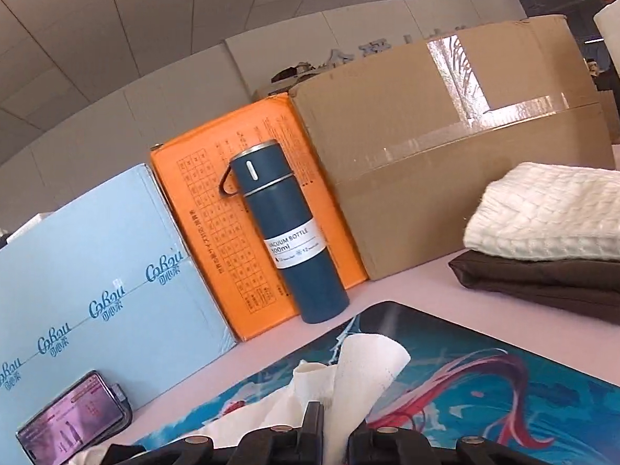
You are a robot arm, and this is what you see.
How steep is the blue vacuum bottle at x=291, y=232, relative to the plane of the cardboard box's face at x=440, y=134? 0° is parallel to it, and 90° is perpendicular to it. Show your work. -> Ends: upper x=253, y=146; lower x=329, y=319
Axis, lower to upper (right, down, forward): [-0.39, -0.91, -0.16]
Other normal: [-0.08, 0.19, -0.98]
Result: 1°
